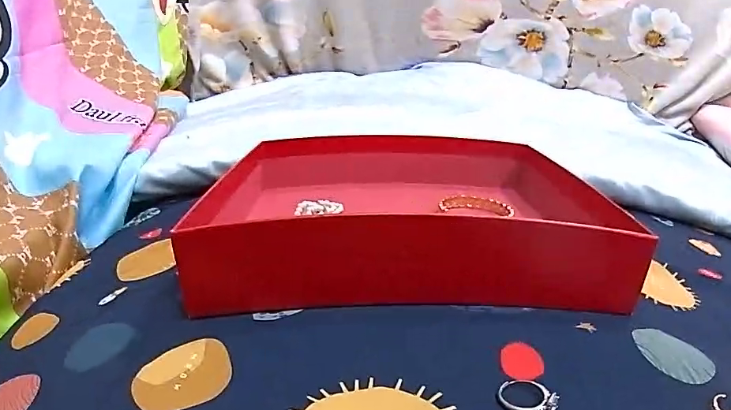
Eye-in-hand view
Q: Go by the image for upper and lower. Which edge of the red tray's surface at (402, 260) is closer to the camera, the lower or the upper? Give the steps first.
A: Normal (right, down, forward): [0.01, 0.31, -0.95]
Result: upper
